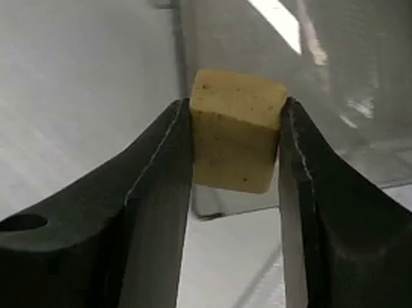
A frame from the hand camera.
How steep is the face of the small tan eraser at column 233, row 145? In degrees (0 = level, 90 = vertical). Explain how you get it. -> Normal (right, down, forward): (-0.20, 0.73, -0.65)
Up: (0.10, 0.26, -0.96)
Result: 37°
